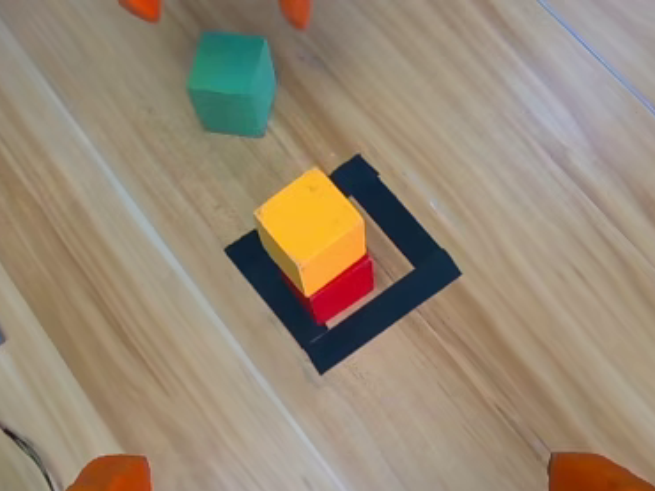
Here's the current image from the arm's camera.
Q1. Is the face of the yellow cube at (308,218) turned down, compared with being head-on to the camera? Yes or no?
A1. no

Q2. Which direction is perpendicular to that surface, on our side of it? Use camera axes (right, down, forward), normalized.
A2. x=-0.09, y=-0.46, z=-0.89

